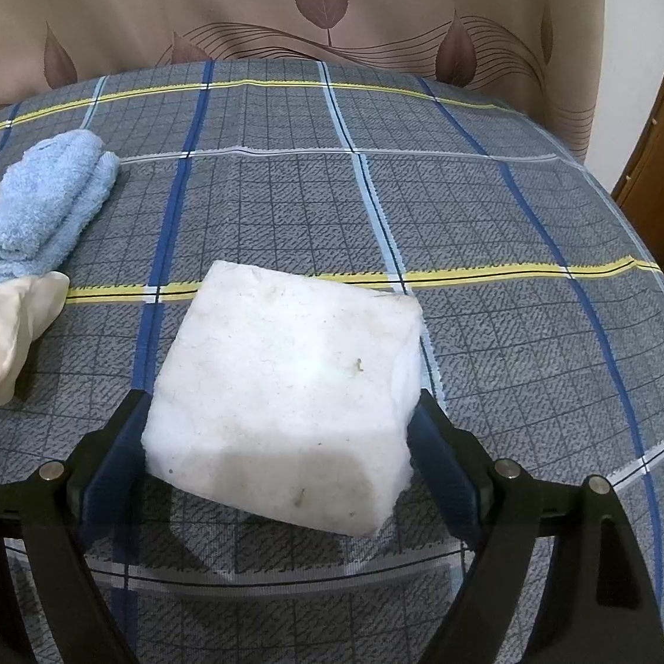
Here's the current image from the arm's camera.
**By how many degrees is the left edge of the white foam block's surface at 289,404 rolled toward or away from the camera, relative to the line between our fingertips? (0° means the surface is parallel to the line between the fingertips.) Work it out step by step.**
Normal (right, down, forward): [0.09, -0.48, -0.87]
Line between the fingertips: [0.99, 0.00, 0.15]
Result: away by 2°

